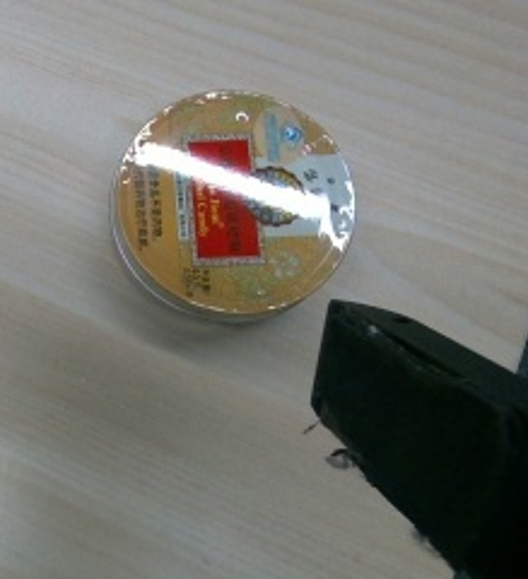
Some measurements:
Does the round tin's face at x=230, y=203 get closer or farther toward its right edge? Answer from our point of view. farther
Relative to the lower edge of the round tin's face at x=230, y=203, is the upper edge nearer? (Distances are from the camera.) no
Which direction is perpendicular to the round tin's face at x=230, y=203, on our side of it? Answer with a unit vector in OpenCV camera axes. (0.33, -0.19, -0.92)
